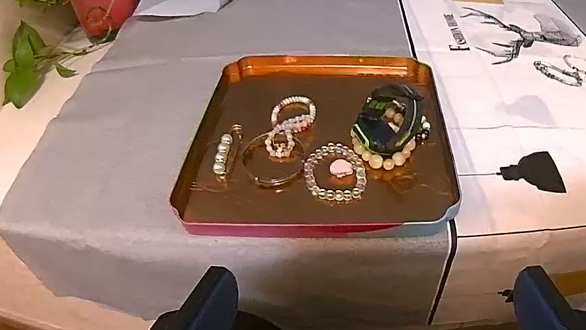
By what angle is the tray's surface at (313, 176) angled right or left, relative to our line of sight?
left by 8 deg
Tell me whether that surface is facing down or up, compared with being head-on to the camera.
up
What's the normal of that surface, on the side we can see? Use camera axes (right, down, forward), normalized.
x=-0.13, y=-0.70, z=-0.71
